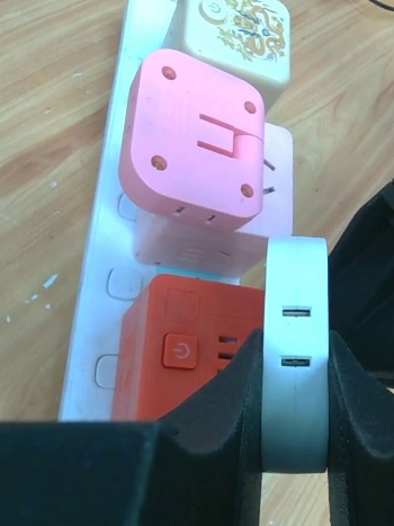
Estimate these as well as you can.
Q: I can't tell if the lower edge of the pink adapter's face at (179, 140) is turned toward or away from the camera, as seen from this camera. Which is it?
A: toward the camera
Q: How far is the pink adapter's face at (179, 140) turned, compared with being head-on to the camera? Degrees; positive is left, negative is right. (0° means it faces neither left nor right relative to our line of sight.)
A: -27
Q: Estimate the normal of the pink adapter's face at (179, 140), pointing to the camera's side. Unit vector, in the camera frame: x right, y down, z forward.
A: x=0.42, y=-0.28, z=-0.86
